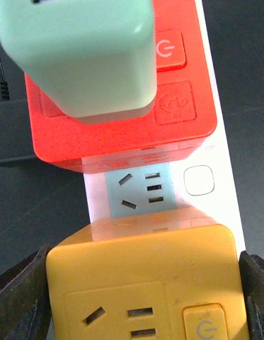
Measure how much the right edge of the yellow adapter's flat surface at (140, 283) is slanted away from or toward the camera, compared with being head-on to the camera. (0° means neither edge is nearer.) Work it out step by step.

Normal (right, down, forward): (-0.06, -0.07, -1.00)
Result: toward by 2°

